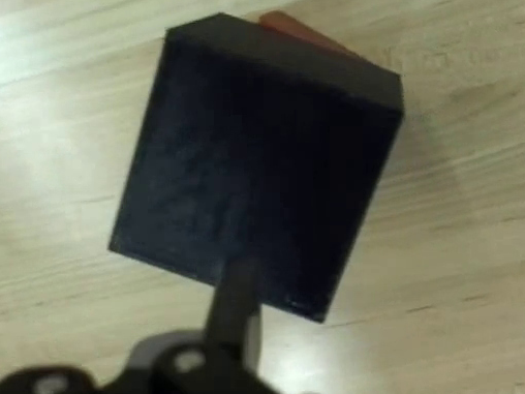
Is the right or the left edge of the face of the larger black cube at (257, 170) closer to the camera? the right edge
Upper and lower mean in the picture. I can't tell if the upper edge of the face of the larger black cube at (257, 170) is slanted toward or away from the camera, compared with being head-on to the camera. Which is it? toward the camera
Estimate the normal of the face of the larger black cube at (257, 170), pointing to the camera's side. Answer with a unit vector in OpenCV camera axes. (-0.20, 0.30, -0.93)
